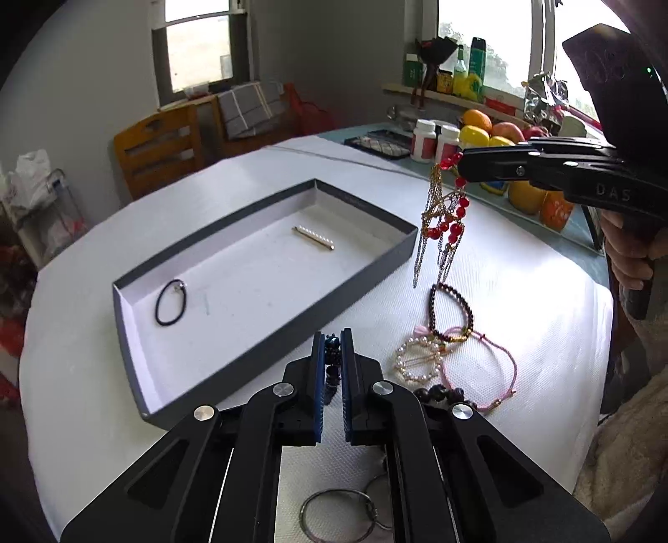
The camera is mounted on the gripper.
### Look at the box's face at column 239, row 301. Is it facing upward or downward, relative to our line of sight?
Up.

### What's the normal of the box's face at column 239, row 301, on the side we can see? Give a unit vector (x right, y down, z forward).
[0.00, -0.70, -0.71]

